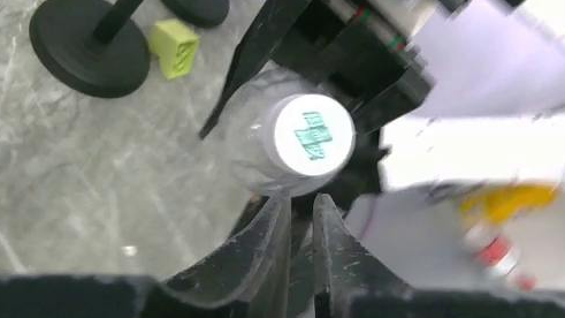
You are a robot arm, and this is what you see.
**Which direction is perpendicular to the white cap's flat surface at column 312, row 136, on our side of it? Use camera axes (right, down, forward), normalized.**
x=0.22, y=0.03, z=-0.97

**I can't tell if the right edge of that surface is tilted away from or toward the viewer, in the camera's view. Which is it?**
away from the viewer

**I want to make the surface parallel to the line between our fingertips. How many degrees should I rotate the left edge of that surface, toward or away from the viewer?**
turn it away from the viewer by 18°

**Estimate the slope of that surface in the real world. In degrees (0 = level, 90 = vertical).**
40°

